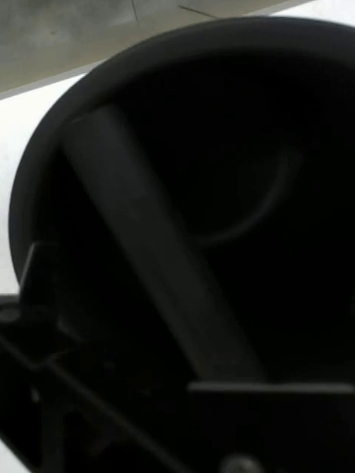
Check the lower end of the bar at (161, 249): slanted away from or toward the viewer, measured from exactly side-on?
away
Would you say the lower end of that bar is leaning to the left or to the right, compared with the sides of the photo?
right
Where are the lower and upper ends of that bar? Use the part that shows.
(242, 394) and (85, 114)
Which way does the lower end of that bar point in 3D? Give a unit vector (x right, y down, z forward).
[0.46, 0.84, 0.30]
